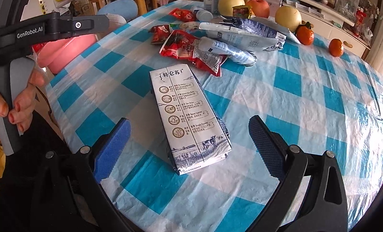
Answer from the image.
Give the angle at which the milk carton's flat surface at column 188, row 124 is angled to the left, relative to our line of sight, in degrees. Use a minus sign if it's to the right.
-5

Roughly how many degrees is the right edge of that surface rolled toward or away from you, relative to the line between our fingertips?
away from me by 5°

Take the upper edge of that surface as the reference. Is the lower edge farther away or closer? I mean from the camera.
closer

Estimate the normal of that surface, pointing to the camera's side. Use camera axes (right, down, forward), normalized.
[0.10, -0.52, -0.85]

